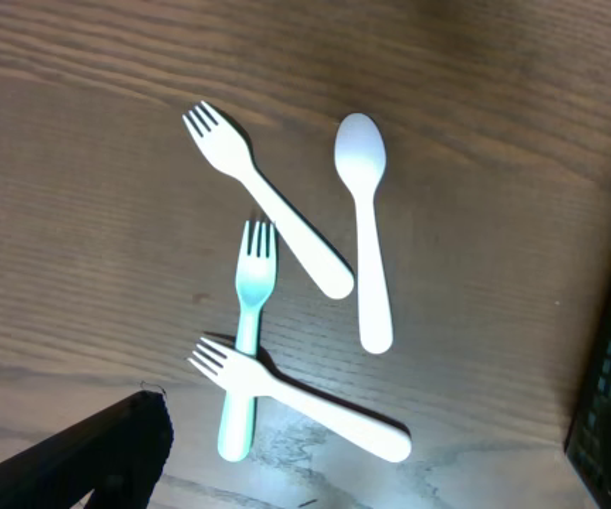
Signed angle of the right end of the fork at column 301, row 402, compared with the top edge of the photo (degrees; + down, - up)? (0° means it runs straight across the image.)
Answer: 25
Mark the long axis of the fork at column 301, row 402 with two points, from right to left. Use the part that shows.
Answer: column 410, row 451 and column 192, row 351
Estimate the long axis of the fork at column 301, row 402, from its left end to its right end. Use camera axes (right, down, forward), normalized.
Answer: (0.89, 0.45, -0.03)
